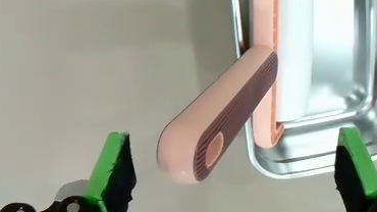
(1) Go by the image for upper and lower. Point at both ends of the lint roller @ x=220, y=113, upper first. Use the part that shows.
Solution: x=272, y=50 and x=167, y=175
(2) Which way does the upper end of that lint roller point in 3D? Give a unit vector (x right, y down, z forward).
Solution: [0.49, -0.48, 0.73]
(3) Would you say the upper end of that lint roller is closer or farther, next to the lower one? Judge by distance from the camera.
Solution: farther
